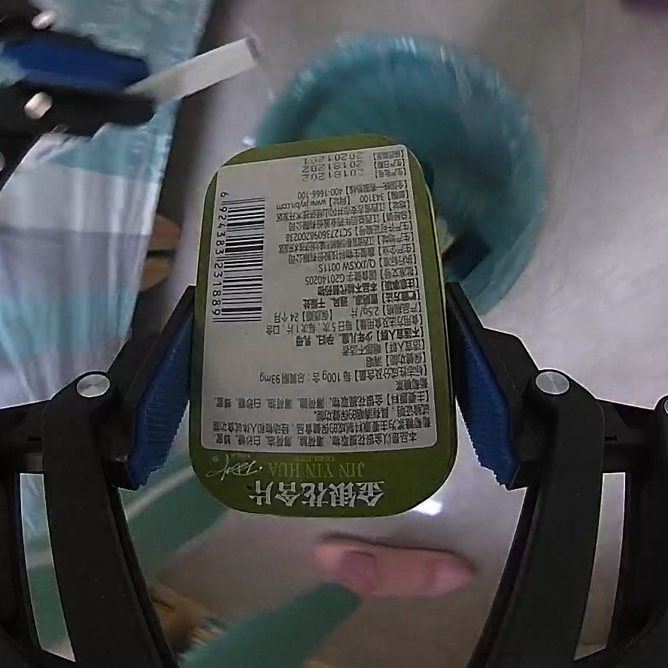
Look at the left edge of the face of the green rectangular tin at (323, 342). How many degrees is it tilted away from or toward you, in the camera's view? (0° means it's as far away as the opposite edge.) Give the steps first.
Normal (right, down, forward): x=-0.13, y=-0.21, z=-0.97
Result: away from me by 9°
